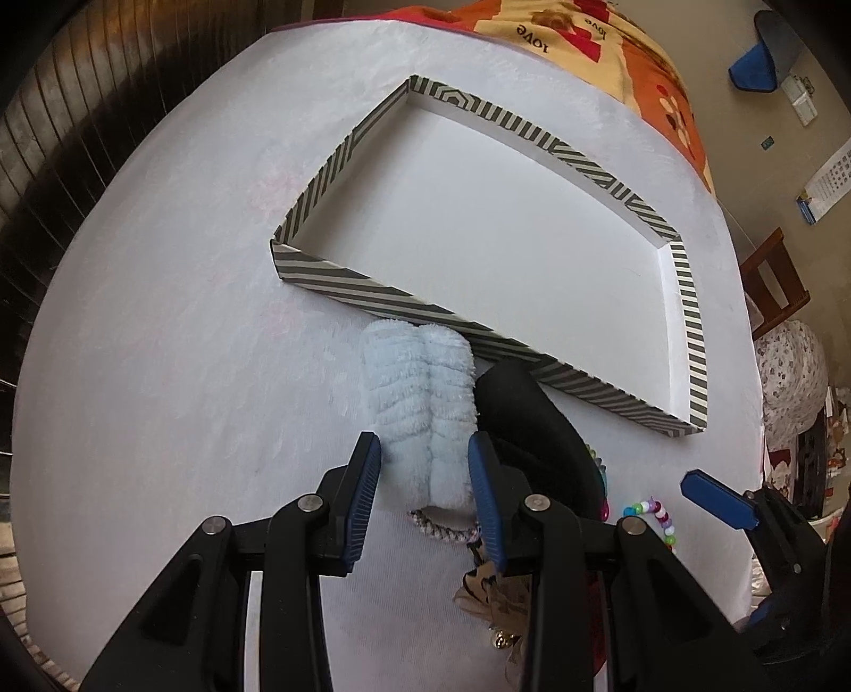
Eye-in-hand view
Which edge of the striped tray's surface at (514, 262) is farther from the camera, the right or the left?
The right edge
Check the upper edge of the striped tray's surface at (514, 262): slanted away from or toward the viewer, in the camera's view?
Away from the viewer
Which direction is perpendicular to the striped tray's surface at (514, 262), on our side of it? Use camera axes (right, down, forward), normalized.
(0.29, -0.30, -0.91)
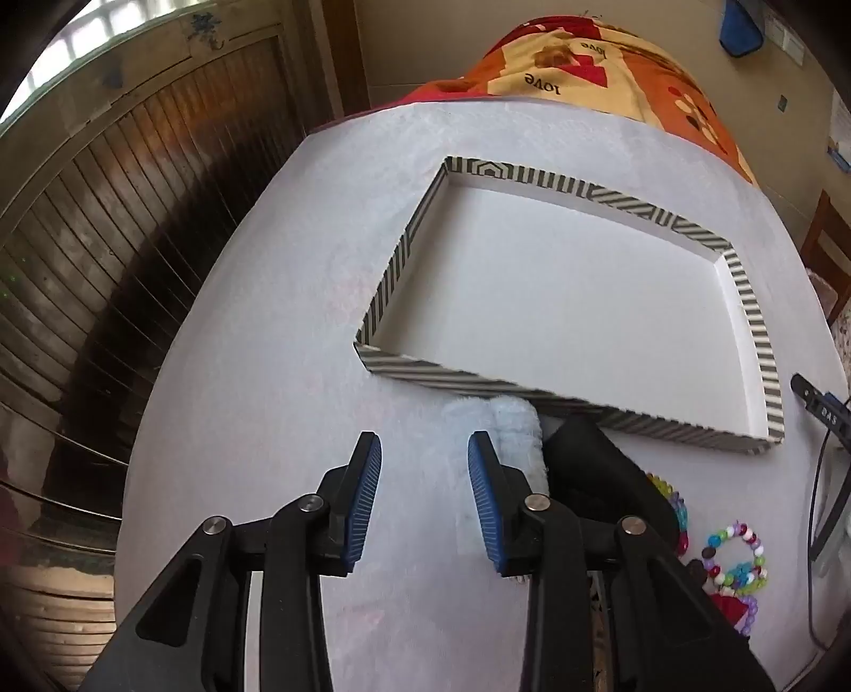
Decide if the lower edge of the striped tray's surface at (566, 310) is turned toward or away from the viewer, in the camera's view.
Toward the viewer
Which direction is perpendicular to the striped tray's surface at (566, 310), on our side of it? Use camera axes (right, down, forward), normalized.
(-0.05, -0.49, -0.87)
